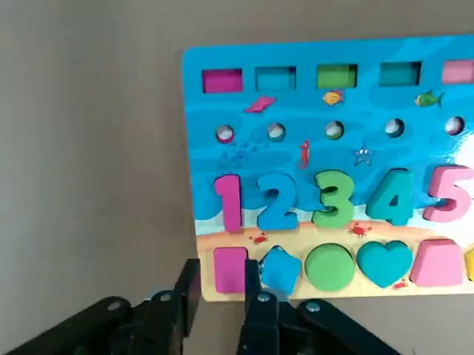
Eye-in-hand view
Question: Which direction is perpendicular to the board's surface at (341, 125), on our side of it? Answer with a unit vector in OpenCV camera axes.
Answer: (-0.02, 0.19, -0.98)

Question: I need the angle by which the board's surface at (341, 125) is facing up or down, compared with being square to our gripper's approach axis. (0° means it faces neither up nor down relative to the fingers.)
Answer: down by 4°

